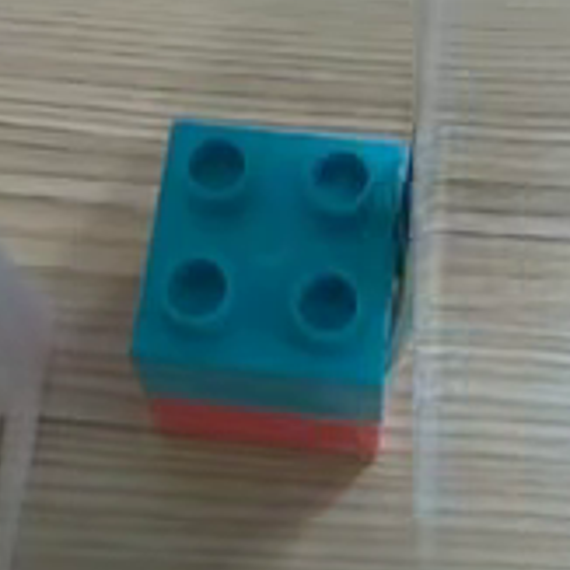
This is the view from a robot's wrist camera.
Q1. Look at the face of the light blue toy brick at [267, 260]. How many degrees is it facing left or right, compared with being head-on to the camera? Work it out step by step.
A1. Normal (right, down, forward): [-0.07, -0.21, -0.97]
Result: left by 5 deg

